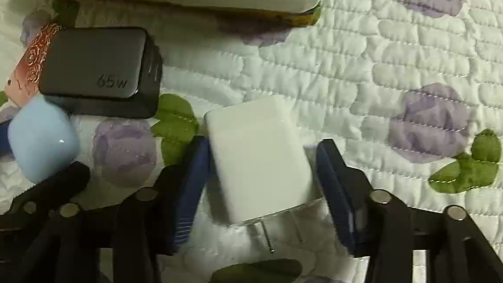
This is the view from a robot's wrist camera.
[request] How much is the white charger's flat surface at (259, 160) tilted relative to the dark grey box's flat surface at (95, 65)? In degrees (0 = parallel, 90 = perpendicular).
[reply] 16 degrees
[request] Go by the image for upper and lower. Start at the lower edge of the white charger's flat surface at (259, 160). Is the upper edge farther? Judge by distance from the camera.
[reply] yep
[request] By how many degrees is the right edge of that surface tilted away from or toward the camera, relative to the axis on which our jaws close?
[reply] toward by 3 degrees
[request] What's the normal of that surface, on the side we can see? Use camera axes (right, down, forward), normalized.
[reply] x=-0.08, y=-0.32, z=-0.94
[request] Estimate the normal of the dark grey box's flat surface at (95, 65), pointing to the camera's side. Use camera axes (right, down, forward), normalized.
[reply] x=0.09, y=-0.11, z=-0.99
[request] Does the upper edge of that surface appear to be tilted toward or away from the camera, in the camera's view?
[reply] away
